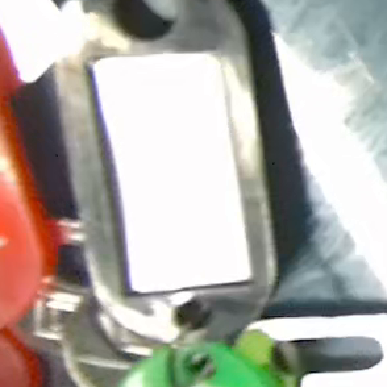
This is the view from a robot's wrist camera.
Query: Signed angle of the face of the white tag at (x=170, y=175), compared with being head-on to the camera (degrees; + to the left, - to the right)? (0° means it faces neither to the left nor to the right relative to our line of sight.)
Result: 30
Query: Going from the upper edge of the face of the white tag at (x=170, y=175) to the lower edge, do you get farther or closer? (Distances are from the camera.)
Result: farther
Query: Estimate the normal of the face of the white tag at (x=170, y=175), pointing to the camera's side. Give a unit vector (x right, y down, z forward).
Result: [-0.44, 0.42, -0.79]
